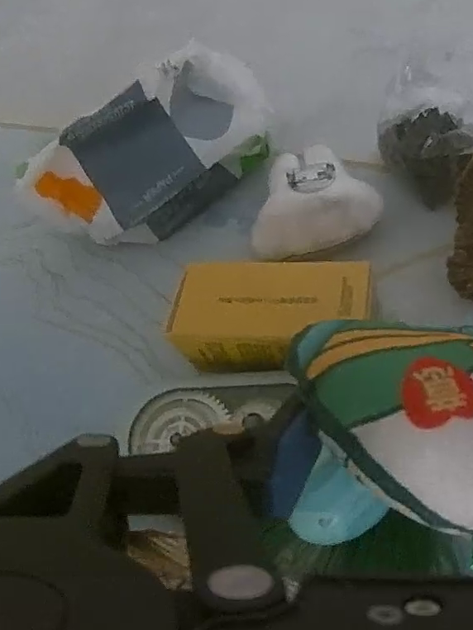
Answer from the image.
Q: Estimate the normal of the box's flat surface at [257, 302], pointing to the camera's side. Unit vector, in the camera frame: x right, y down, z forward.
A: [-0.31, -0.46, -0.83]
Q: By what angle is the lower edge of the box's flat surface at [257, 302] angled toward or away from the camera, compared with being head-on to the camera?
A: 30 deg toward the camera
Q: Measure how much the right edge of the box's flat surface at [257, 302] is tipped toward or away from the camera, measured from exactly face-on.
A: 19 deg toward the camera
